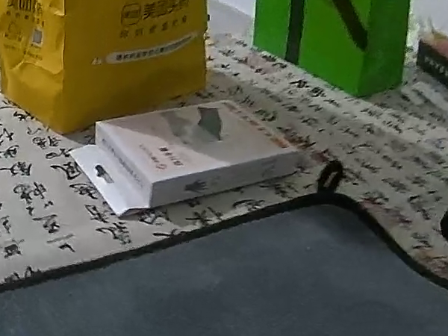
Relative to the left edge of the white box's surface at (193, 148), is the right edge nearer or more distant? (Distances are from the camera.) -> More distant.
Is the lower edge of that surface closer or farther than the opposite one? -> Closer.
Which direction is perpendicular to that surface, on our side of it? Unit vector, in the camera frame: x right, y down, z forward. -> (0.14, -0.85, -0.51)
